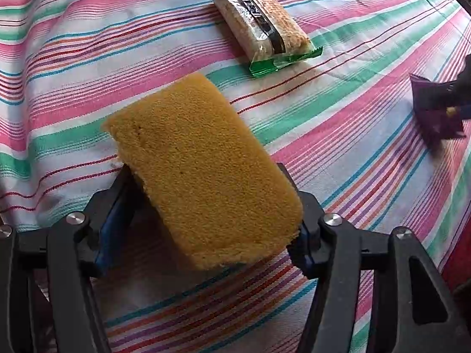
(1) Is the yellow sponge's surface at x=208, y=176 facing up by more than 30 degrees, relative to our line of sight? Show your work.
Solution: Normal (right, down, forward): (0.06, -0.35, -0.93)
Result: No.
